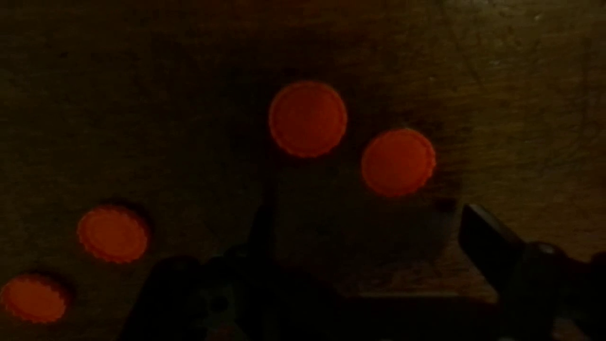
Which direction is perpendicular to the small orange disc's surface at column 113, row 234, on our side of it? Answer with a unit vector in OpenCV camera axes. [-0.02, 0.44, -0.90]
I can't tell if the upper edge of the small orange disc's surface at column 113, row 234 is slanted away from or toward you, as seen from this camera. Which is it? Toward me
